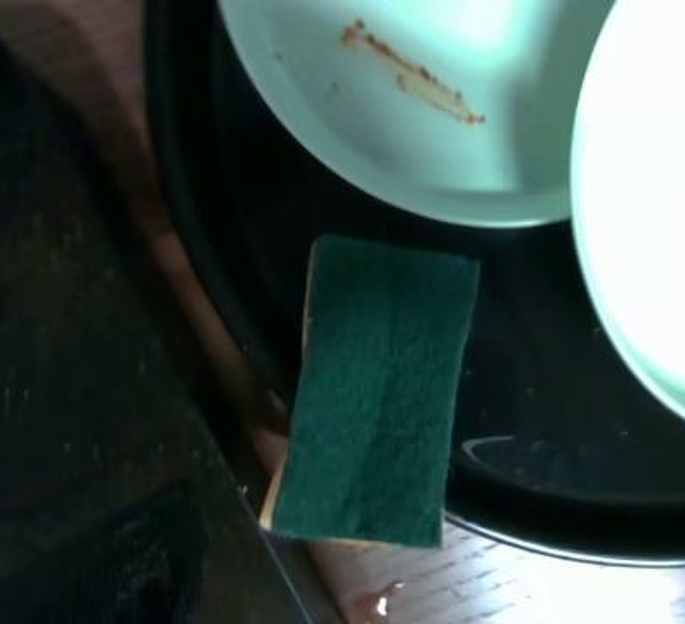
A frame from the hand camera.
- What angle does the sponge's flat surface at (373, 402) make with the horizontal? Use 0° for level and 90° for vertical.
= 13°
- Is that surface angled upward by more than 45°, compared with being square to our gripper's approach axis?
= no
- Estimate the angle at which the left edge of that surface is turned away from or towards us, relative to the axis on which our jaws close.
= towards us by 8°
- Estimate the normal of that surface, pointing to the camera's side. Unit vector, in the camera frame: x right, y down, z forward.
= (-0.04, -0.17, -0.98)
